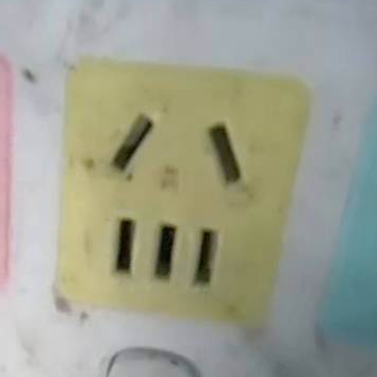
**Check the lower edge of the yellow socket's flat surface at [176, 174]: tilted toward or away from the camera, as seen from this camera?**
away

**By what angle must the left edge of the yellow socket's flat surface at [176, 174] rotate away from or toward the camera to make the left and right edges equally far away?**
turn it toward the camera by 5 degrees

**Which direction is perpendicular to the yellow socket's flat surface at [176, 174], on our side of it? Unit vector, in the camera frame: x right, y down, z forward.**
(-0.07, 0.21, -0.97)

